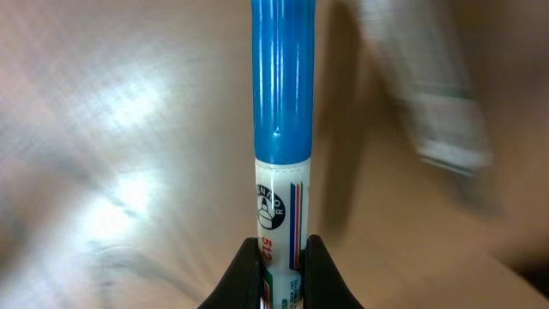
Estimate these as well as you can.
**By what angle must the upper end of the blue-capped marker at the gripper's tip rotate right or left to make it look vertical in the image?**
0°.

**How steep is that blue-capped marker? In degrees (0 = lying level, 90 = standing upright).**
7°.

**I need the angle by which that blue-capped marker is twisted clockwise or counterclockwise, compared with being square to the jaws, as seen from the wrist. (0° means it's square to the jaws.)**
1° counterclockwise.

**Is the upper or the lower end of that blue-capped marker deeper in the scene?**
Lower.

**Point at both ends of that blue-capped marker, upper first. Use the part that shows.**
column 284, row 0 and column 283, row 308

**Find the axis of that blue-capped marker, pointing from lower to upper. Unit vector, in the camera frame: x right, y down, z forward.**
[0.00, -0.97, -0.23]

